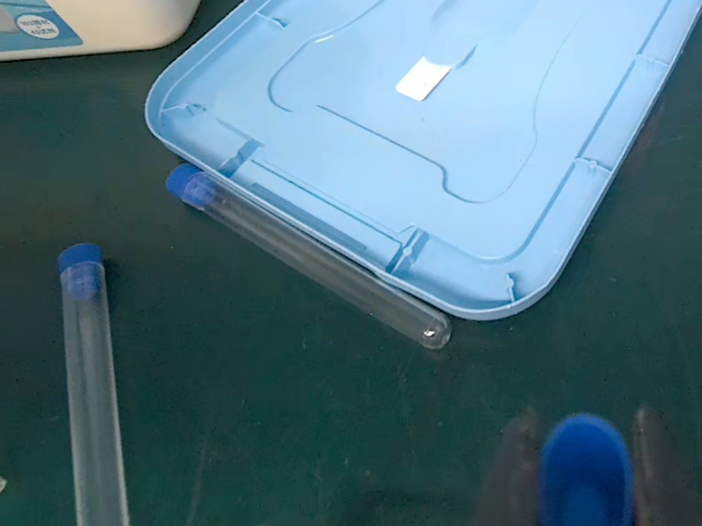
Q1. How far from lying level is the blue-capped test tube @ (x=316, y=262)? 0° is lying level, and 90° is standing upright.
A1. 0 degrees.

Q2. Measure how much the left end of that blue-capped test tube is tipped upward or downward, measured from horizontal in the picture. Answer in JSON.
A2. {"direction": "up", "degrees": 31}

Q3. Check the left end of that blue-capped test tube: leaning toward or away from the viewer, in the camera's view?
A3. Away.

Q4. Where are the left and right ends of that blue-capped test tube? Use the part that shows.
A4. (x=170, y=174) and (x=448, y=340)

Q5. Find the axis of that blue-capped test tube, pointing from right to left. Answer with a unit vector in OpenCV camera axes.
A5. [-0.75, -0.44, 0.49]

